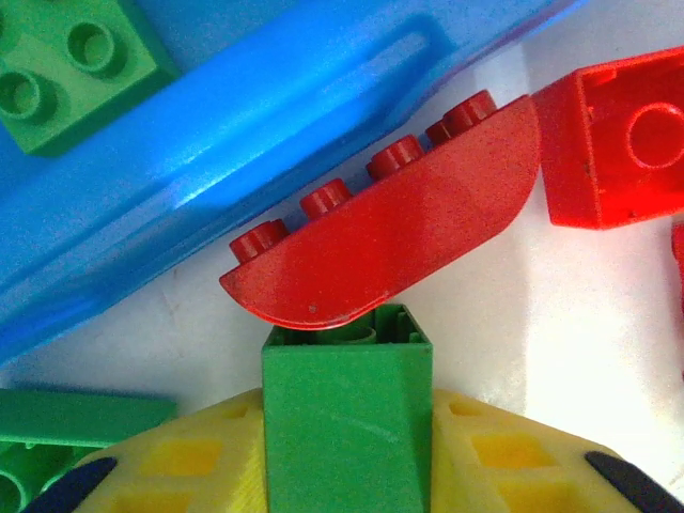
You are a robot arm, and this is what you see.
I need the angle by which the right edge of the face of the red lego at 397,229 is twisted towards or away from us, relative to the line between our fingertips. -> 2° away.
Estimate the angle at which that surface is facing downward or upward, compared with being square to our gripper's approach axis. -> 18° up.
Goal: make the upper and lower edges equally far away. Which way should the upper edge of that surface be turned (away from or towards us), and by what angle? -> Turn it 4° away from us.
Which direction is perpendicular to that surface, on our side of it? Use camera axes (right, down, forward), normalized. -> (0.02, 0.13, -0.99)
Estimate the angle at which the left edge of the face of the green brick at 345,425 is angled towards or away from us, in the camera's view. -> 2° towards.
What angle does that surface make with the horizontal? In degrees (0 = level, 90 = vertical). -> 5°.
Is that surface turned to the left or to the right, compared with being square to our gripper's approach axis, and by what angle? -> 3° right.
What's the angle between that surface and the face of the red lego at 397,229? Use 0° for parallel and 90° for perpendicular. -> 5°.
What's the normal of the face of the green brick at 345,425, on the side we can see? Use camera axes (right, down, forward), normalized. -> (0.03, 0.04, -1.00)
